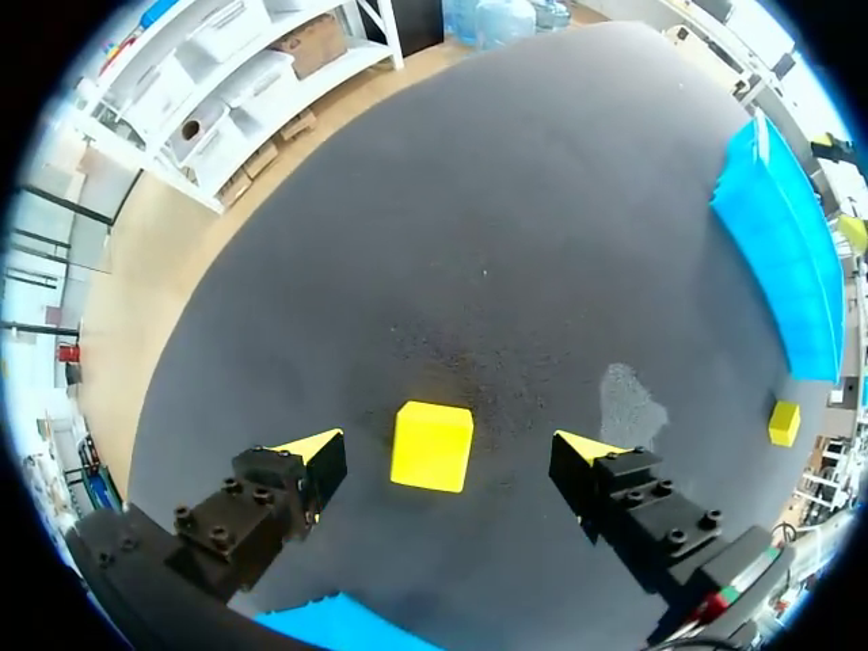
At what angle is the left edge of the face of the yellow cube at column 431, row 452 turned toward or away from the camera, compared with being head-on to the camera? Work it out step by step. Normal (right, down, forward): (-0.04, -0.12, -0.99)
Result: 3° away
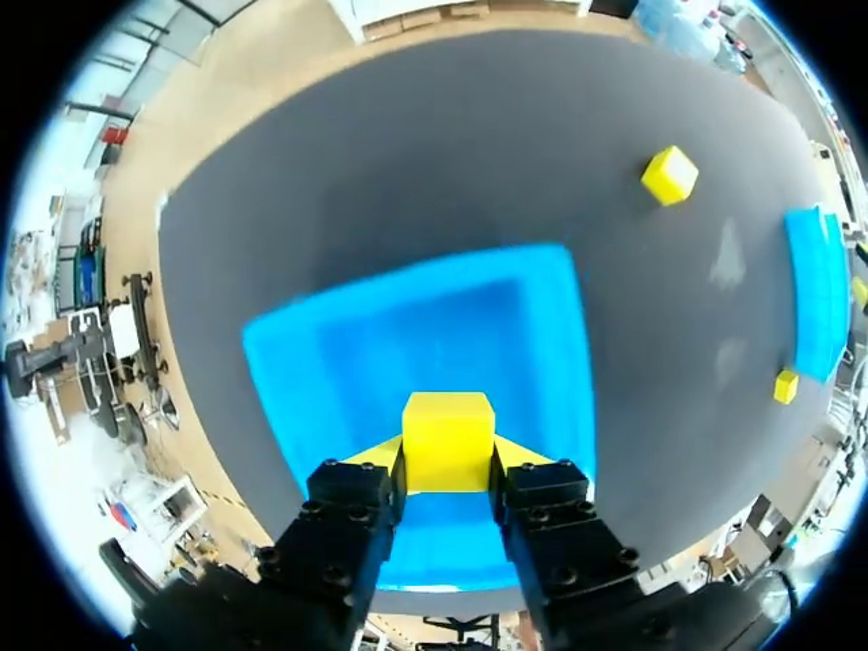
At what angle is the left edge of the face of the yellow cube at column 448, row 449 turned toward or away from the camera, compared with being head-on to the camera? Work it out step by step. Normal (right, down, forward): (-0.06, 0.05, -1.00)
Result: 1° away
